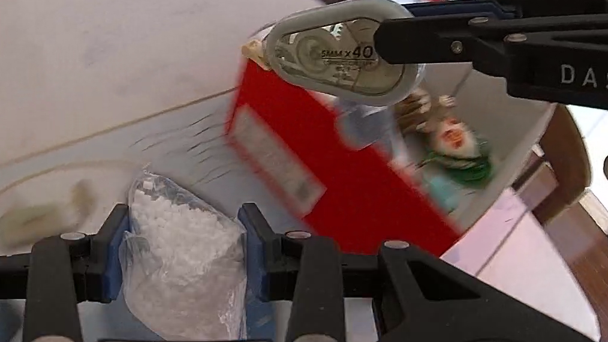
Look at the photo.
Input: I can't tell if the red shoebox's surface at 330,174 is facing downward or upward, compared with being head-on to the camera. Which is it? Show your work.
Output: Normal (right, down, forward): [-0.65, 0.42, -0.63]
Result: Downward
